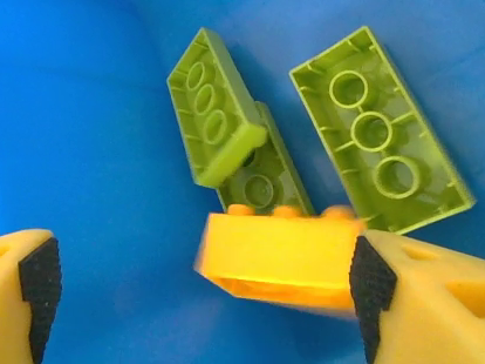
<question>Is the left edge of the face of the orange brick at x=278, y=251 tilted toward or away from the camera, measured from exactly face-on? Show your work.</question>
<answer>Normal (right, down, forward): (-0.37, -0.35, -0.86)
Result: Away from the camera</answer>
